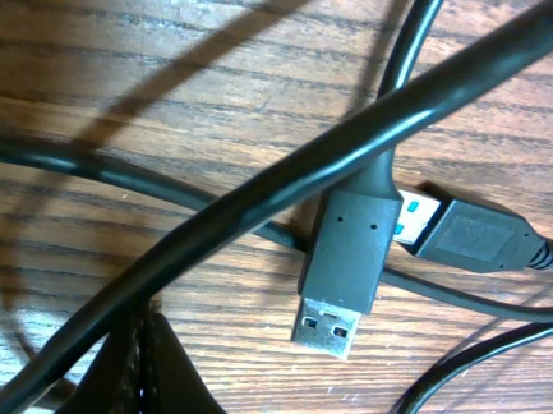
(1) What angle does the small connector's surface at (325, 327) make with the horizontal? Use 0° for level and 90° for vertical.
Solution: 27 degrees
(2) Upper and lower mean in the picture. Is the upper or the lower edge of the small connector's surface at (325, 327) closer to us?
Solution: the upper edge
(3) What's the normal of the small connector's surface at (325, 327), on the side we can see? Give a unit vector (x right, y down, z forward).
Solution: (0.03, 0.41, -0.91)
